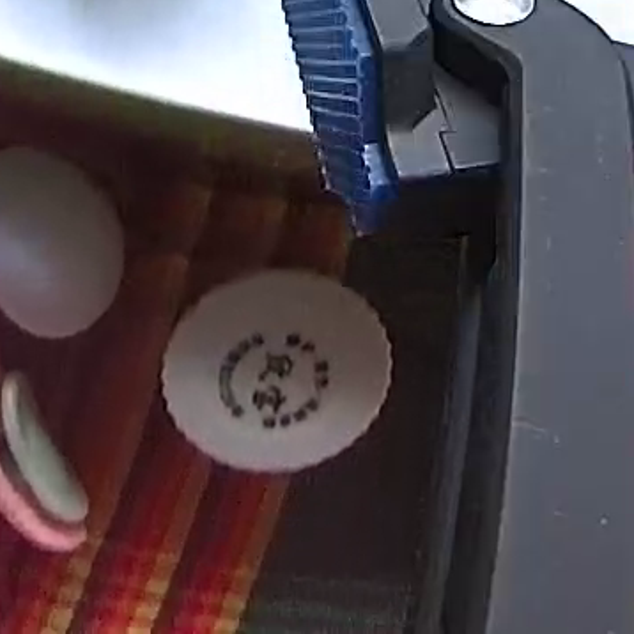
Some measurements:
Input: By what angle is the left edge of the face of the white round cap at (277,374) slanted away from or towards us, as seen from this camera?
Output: 4 deg towards
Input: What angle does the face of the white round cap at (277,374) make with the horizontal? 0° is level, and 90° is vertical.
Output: 1 deg
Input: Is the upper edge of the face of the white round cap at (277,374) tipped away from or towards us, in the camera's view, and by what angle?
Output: 4 deg towards
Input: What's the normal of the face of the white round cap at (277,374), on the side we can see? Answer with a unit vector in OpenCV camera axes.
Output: [0.10, 0.02, -1.00]
